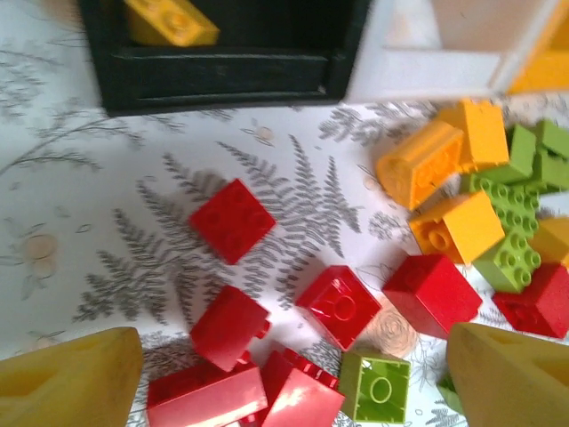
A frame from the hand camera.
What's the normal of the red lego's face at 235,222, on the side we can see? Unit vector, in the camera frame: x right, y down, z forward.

x=0.26, y=-0.16, z=-0.95

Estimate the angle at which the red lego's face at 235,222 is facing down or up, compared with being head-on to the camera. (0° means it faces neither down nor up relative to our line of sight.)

8 degrees up

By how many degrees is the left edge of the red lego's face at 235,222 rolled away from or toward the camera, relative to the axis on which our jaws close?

16 degrees toward the camera

